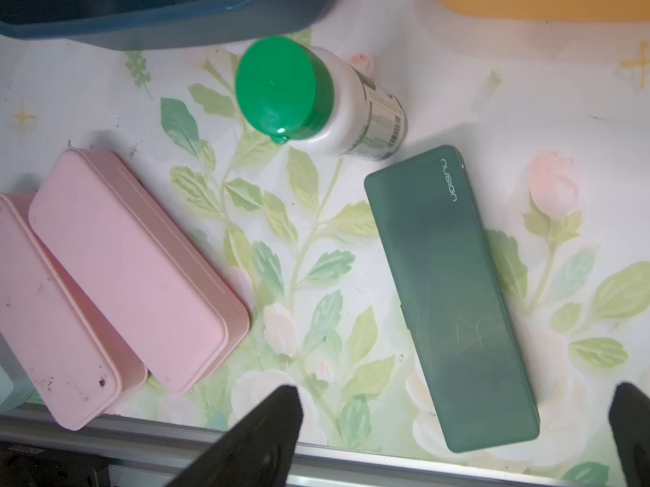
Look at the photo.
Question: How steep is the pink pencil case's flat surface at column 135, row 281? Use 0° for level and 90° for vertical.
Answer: 1 degree

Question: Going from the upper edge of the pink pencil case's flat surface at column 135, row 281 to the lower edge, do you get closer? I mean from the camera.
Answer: no

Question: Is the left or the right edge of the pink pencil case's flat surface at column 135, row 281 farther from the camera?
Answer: the left edge

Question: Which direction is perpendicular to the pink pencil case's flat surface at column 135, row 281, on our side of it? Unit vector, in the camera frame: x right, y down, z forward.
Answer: (-0.52, 0.20, -0.83)

